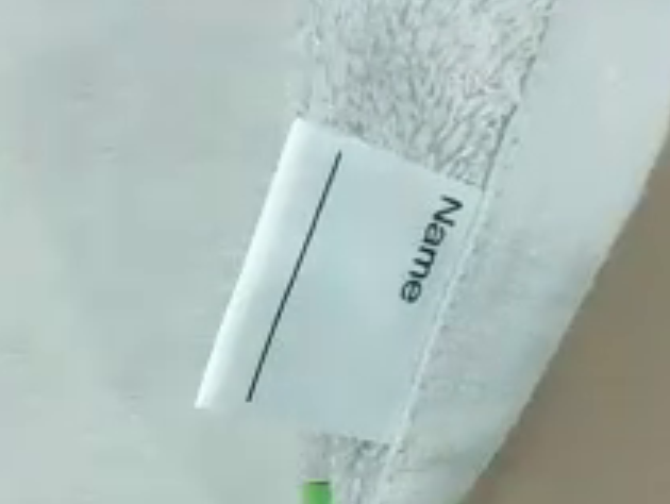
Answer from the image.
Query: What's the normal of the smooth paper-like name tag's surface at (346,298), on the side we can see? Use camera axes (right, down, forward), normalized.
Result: x=-0.16, y=0.16, z=-0.97
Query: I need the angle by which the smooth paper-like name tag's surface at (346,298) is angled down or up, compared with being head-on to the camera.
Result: Down by 12 degrees
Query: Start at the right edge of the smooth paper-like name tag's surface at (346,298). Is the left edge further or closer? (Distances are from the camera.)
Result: Further
